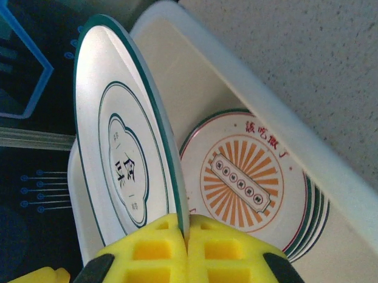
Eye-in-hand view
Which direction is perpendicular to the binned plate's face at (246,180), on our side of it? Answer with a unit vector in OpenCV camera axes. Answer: (-0.73, -0.05, -0.69)
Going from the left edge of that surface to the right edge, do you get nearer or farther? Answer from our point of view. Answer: Nearer
